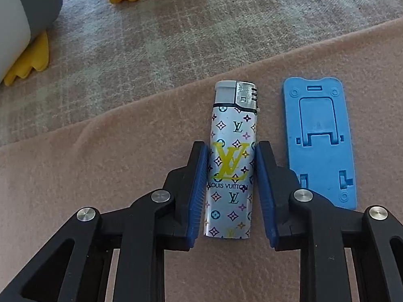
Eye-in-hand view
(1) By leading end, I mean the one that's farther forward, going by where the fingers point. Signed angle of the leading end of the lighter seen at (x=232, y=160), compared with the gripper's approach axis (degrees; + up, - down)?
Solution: 57
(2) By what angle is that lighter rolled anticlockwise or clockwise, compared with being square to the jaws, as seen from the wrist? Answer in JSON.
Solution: {"direction": "clockwise", "degrees": 2}
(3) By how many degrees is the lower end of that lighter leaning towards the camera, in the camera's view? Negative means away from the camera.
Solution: 1
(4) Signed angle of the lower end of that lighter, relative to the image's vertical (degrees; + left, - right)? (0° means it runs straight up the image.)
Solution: 2
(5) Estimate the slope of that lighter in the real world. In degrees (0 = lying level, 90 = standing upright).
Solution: 5 degrees
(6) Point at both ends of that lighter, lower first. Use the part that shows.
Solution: (x=229, y=239) and (x=235, y=80)
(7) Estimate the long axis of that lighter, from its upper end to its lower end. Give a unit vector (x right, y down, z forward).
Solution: (-0.06, 1.00, -0.04)
